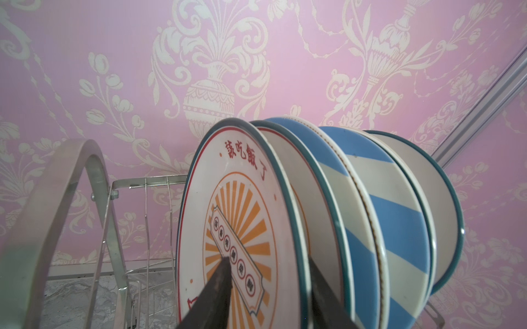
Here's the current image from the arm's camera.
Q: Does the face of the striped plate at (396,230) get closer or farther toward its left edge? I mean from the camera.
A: farther
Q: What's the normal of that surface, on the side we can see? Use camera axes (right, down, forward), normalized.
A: [-0.77, -0.17, -0.61]
